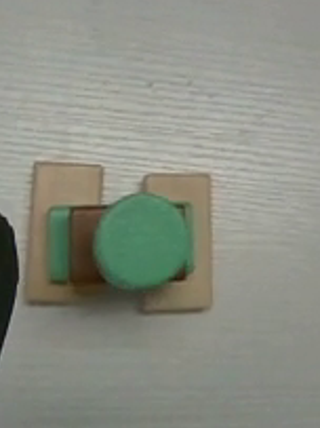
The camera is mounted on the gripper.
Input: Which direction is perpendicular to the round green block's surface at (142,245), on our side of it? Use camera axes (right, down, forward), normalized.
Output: [0.15, -0.05, -0.99]
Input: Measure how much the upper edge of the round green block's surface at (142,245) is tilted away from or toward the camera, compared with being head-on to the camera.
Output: Away by 1°
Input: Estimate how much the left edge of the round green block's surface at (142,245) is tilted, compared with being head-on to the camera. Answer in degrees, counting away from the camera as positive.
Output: -8
